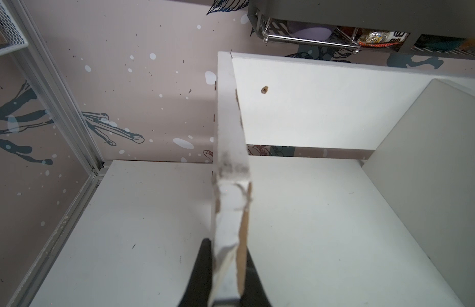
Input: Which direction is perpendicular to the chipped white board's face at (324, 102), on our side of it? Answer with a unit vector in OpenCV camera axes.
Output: [0.09, 0.67, -0.74]
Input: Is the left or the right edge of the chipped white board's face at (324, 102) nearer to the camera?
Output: left
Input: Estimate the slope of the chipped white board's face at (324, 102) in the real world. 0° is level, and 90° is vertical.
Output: 88 deg
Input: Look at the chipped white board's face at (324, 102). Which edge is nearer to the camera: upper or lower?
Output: upper
